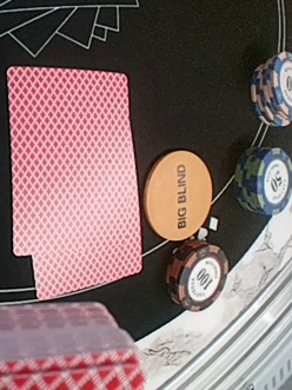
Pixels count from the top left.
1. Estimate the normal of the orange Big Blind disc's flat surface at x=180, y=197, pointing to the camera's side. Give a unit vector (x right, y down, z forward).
x=0.56, y=0.13, z=-0.82
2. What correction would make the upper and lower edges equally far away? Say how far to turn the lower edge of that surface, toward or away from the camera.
turn it 10 degrees toward the camera
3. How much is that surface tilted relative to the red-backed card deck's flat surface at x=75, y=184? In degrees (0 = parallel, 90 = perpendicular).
1 degree
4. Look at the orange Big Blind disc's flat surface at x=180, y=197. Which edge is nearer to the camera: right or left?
left
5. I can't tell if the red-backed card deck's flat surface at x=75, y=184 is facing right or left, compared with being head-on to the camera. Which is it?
right
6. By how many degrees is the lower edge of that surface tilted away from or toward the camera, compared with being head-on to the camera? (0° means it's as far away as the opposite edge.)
7 degrees away
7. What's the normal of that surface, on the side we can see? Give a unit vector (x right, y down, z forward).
x=0.58, y=0.14, z=-0.81
